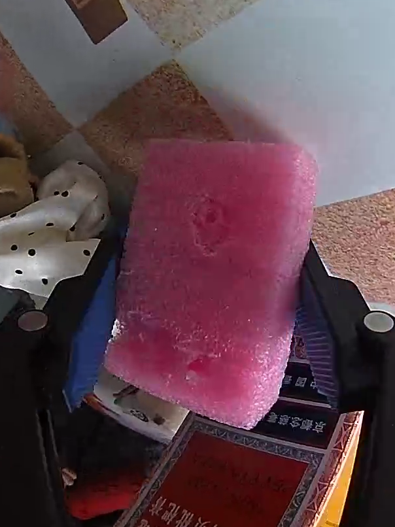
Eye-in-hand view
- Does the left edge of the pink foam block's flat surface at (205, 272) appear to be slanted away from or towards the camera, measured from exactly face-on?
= away
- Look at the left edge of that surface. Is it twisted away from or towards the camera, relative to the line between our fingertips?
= away
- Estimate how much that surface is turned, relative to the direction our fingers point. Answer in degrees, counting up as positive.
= 34
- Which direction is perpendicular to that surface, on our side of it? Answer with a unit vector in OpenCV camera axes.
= x=-0.43, y=-0.02, z=-0.90
